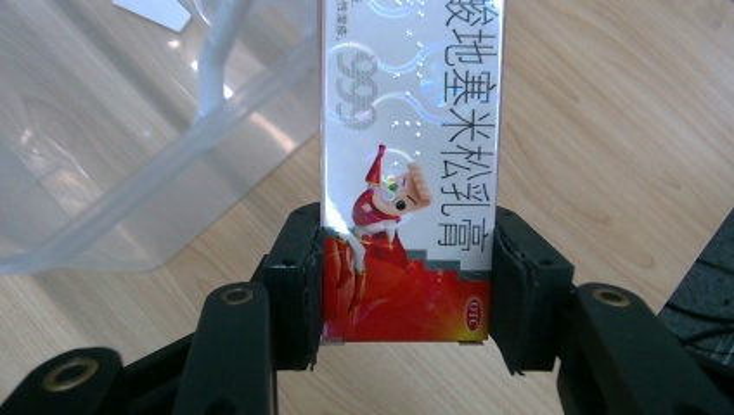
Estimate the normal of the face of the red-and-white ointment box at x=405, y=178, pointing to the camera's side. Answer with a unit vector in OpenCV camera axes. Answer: [-0.01, 0.06, -1.00]
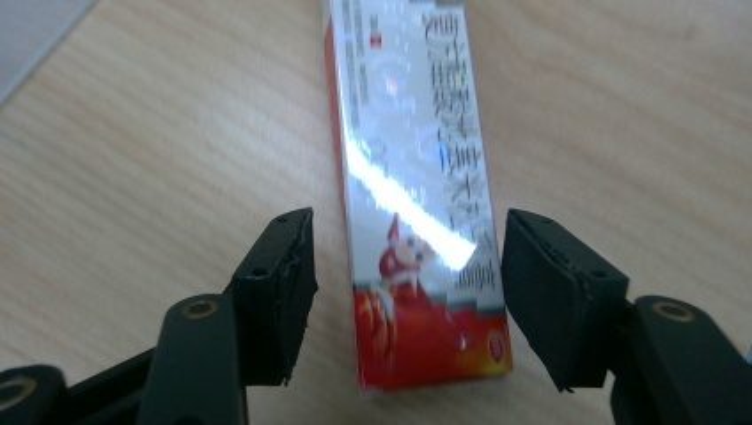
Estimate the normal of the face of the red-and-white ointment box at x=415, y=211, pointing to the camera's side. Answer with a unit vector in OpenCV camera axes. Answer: [0.06, -0.15, -0.99]
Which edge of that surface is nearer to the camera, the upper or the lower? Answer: Lower.
